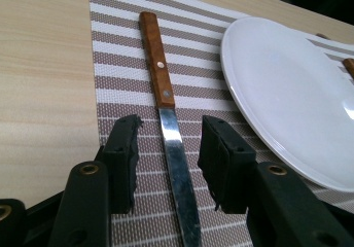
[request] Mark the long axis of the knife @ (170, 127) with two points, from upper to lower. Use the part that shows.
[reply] (147, 11) and (194, 246)
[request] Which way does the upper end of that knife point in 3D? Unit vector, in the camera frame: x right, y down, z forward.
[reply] x=-0.19, y=-0.91, z=0.36
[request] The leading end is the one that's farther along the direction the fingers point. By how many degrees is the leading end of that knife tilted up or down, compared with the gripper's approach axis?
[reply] 50° up.
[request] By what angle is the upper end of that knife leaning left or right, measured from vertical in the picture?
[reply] 11° left.
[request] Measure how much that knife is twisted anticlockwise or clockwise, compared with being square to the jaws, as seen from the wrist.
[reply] 11° anticlockwise.
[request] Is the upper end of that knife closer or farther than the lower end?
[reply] Farther.
